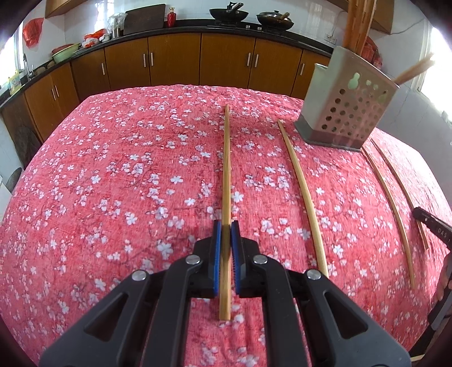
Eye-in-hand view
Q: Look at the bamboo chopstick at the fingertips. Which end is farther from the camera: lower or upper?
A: upper
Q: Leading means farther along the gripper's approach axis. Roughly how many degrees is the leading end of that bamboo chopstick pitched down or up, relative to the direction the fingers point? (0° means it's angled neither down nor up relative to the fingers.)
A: 36° up
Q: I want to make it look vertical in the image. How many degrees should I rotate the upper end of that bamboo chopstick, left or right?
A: turn it 1° left
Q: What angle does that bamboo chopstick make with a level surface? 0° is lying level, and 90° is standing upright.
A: 1°
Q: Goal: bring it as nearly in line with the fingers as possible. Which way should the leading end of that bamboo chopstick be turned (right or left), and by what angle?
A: turn it 1° left
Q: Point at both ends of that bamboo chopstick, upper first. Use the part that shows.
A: (227,104) and (224,320)
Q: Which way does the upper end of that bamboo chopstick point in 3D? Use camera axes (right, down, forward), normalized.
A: [0.01, -0.78, 0.63]
